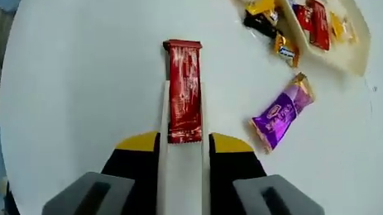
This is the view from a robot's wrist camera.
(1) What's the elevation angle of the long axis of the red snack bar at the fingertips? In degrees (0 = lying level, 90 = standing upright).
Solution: 3 degrees
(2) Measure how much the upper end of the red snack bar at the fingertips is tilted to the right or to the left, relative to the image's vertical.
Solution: 2 degrees to the left
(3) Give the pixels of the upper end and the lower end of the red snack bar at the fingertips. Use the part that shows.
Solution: x=183, y=39 and x=187, y=142
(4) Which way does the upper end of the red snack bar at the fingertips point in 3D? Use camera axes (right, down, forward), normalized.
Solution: x=-0.04, y=-1.00, z=0.03
